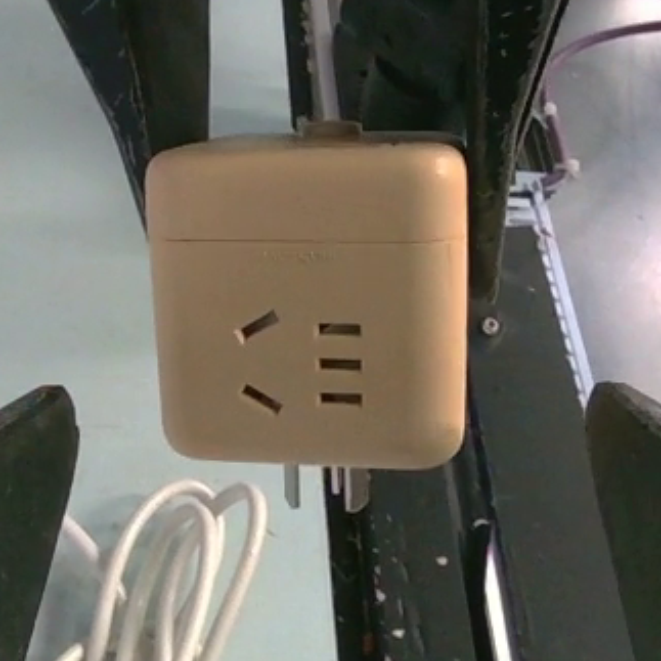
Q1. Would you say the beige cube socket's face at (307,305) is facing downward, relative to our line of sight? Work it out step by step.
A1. Normal (right, down, forward): x=-0.14, y=0.27, z=-0.95
Result: Yes.

